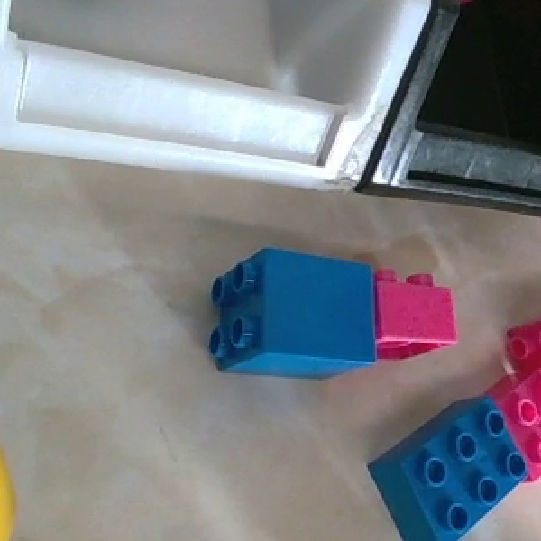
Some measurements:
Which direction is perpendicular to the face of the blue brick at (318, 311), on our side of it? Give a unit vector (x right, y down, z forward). (0.44, -0.28, -0.85)
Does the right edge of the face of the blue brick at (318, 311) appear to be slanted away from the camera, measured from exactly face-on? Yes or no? Yes
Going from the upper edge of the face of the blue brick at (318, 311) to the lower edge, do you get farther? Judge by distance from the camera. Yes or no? No
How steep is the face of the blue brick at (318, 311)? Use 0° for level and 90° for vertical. 1 degree
